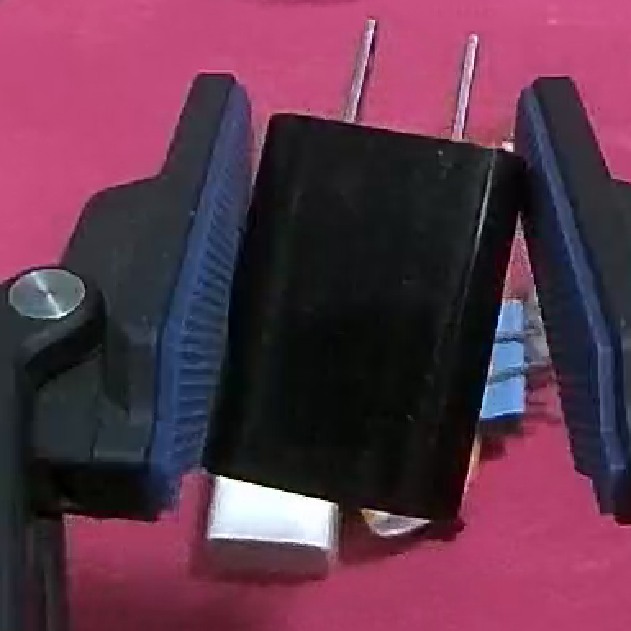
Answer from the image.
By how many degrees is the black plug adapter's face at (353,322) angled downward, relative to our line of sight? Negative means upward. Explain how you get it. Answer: Normal (right, down, forward): x=-0.13, y=-0.03, z=-0.99
Result: -1
